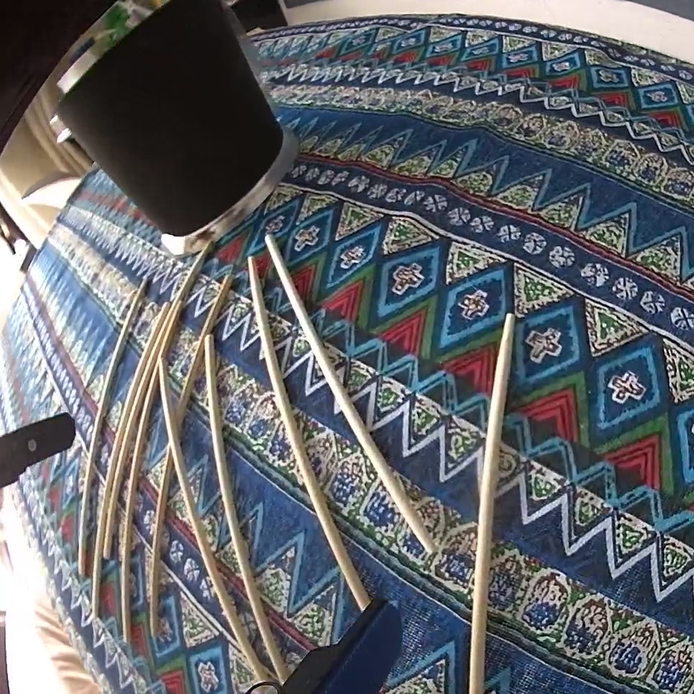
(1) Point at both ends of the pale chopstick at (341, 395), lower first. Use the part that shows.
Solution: (434, 551) and (267, 234)
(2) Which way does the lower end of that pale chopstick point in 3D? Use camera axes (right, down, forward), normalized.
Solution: (0.41, 0.70, -0.59)
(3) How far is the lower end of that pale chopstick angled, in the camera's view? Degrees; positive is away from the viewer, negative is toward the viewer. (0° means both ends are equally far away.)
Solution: -37
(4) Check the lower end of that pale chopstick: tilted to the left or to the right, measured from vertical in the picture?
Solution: right
